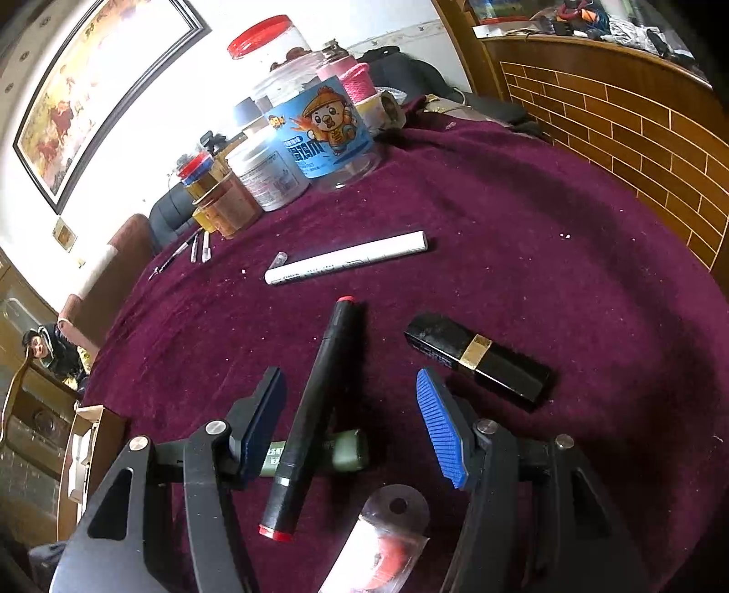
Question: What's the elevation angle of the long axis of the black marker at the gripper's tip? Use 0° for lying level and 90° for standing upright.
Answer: 11°

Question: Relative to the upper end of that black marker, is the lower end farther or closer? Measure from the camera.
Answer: closer

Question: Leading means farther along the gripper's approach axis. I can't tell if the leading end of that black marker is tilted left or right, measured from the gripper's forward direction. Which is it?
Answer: right

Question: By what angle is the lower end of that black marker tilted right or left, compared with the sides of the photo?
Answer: left by 19°

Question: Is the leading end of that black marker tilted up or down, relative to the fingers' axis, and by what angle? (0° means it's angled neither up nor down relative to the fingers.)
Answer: up by 28°

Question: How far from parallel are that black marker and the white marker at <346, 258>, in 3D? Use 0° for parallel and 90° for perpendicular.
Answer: 88°

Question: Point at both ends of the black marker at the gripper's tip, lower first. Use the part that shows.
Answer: <272, 539> and <354, 298>

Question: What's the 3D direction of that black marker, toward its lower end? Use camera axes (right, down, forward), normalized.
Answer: [-0.19, 0.65, -0.73]

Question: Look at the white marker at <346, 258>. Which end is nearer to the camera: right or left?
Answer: right

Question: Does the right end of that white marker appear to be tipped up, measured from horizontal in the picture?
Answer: yep

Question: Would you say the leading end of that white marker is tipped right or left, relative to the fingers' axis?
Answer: left

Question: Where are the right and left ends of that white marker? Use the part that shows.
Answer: <427, 239> and <264, 280>

